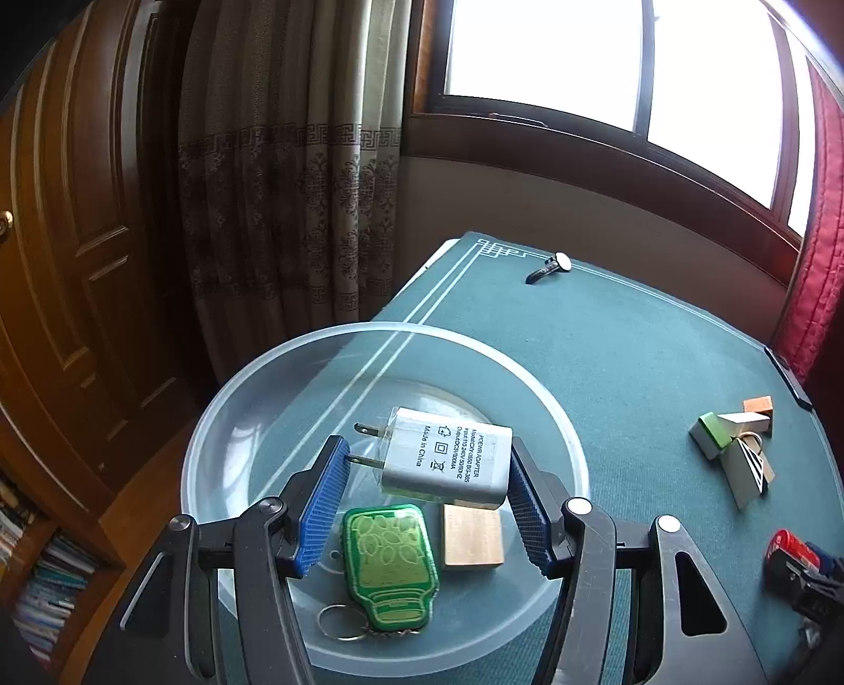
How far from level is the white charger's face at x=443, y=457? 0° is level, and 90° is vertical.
13°.

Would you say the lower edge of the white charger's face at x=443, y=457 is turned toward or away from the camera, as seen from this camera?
Toward the camera.

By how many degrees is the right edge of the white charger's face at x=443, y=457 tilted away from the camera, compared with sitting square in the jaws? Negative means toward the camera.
3

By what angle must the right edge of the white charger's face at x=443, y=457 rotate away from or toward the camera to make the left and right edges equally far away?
Turn it toward the camera by 7°.

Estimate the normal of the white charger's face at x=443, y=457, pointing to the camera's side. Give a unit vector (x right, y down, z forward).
x=0.06, y=-0.64, z=-0.77

